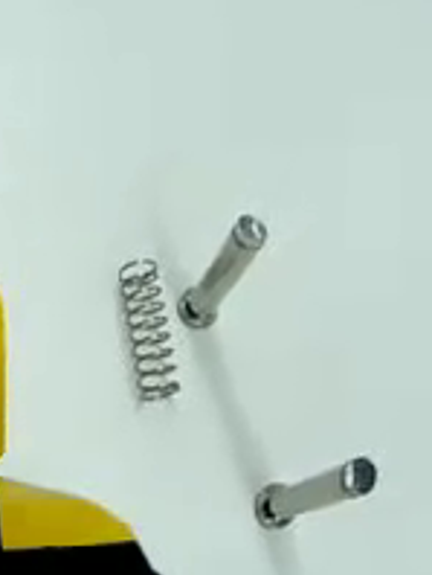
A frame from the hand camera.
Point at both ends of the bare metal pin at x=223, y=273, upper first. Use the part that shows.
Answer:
x=258, y=222 and x=187, y=322
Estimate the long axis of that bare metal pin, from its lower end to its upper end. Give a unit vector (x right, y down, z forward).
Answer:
[0.34, -0.44, -0.83]
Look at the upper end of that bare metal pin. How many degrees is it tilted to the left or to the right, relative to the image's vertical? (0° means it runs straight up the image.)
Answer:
36 degrees to the right.
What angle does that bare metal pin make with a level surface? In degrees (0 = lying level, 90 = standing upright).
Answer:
90 degrees.
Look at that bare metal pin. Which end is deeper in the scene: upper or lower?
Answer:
The lower end.
